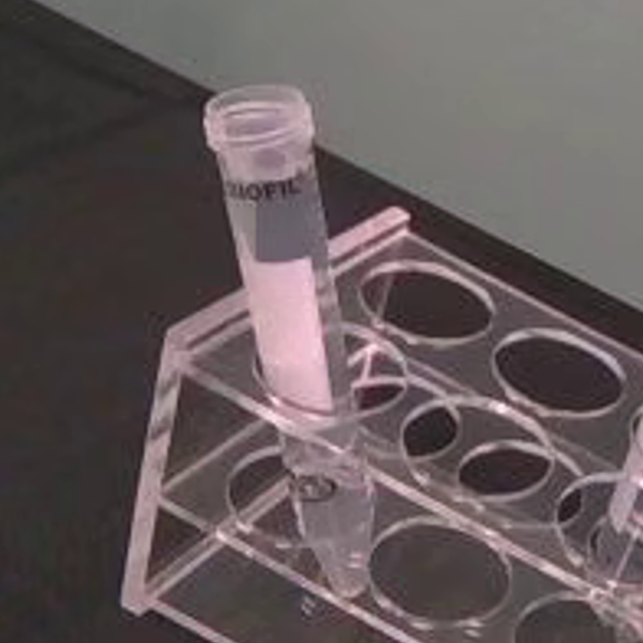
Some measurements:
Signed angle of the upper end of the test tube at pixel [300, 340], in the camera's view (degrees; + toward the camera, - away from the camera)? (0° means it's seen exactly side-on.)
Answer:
29
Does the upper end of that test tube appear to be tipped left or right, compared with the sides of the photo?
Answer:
left
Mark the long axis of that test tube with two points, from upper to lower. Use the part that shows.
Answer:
[253, 85] and [349, 596]
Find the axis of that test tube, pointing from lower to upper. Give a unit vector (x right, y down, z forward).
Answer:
[-0.16, -0.87, -0.46]
